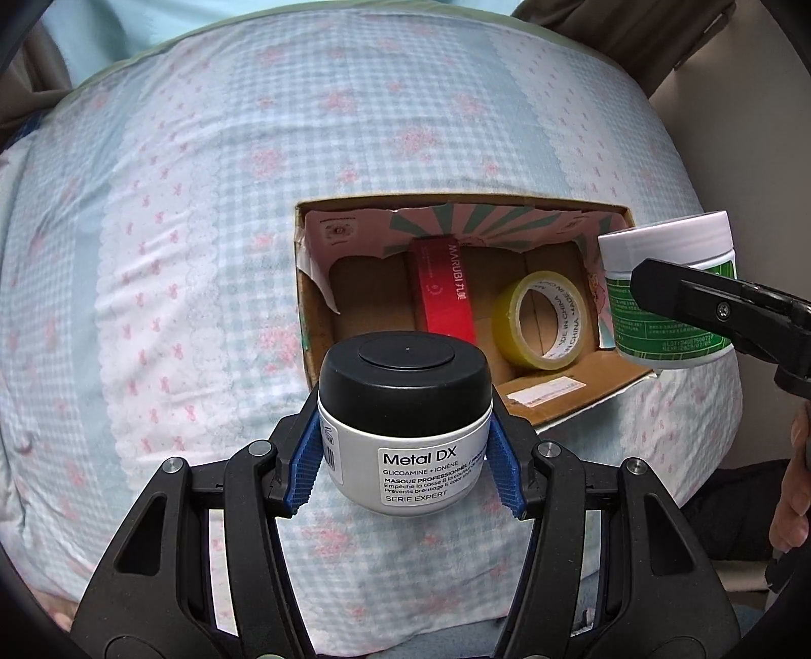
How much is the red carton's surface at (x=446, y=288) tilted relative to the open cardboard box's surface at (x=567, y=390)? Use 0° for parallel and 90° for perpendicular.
78 deg.
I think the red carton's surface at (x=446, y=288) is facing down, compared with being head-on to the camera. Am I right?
No.
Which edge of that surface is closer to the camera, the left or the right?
Left.
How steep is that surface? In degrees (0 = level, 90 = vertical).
0 deg.
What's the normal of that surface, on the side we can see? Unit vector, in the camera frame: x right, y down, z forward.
x=0.17, y=-0.09, z=-0.98
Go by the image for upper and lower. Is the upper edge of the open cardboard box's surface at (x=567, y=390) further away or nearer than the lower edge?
Further away.
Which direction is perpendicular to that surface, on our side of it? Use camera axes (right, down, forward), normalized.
x=-0.14, y=-0.98, z=-0.16
